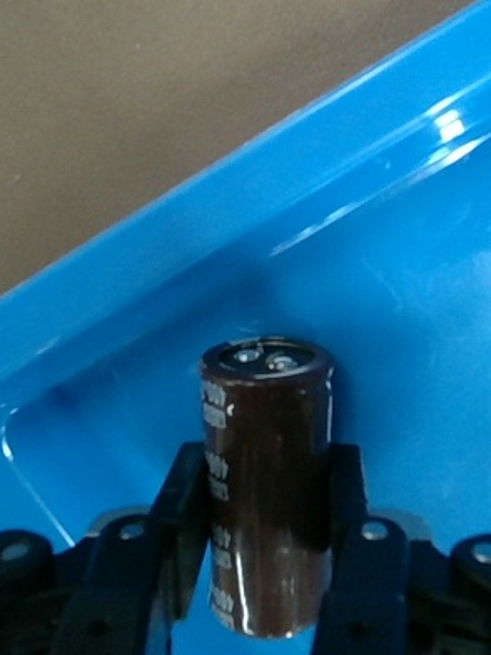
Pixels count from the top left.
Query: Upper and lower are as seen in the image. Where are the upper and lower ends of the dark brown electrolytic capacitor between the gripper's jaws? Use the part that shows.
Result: [267, 338] and [273, 638]
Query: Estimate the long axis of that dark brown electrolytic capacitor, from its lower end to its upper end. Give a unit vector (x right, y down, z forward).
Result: [-0.03, -0.96, -0.27]
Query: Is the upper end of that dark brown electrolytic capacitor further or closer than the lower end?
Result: Closer
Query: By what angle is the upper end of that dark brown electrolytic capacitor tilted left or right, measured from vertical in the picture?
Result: Left by 1°
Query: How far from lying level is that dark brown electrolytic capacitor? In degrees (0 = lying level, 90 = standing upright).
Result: 1°
